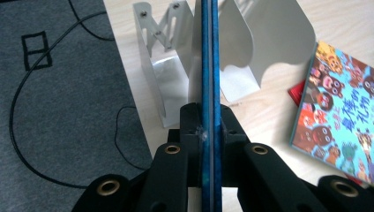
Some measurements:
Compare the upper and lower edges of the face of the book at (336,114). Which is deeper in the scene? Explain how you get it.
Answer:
Normal (right, down, forward): x=0.16, y=-0.25, z=-0.95
Result: the upper edge
